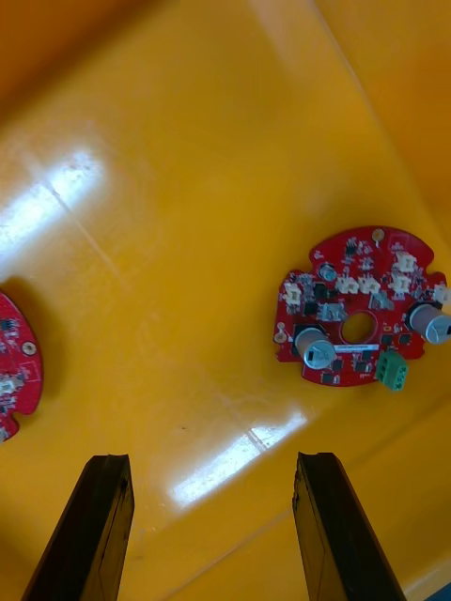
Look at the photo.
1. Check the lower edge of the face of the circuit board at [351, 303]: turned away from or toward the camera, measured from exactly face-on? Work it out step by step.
Normal (right, down, forward): (0.15, 0.38, -0.91)
Result: Away.
